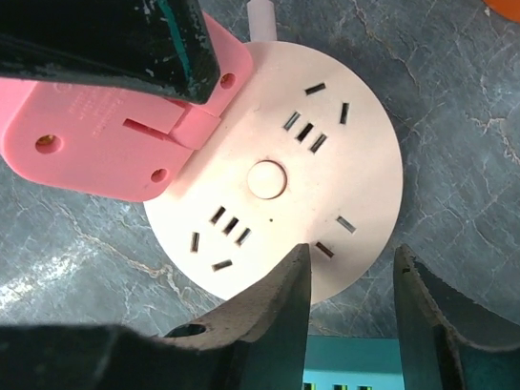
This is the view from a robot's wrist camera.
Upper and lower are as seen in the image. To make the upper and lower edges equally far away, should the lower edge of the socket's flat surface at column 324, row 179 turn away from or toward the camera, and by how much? turn it toward the camera by 3°
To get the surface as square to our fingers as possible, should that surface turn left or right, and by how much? turn it right by 5°
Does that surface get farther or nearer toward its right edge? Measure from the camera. nearer
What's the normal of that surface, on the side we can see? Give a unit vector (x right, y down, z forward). (-0.29, 0.09, -0.95)
